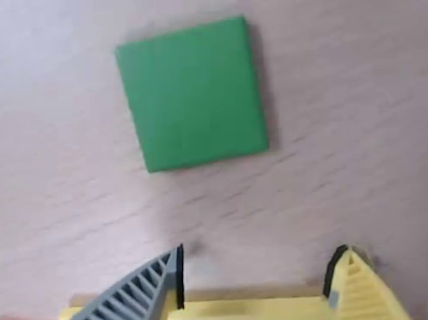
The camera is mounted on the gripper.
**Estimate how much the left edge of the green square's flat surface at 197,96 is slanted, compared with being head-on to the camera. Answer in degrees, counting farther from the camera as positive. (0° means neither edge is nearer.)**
5

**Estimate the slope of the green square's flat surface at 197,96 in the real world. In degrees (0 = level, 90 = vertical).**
1 degree.

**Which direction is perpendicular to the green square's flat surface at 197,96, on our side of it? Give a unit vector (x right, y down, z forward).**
(-0.05, 0.22, -0.97)

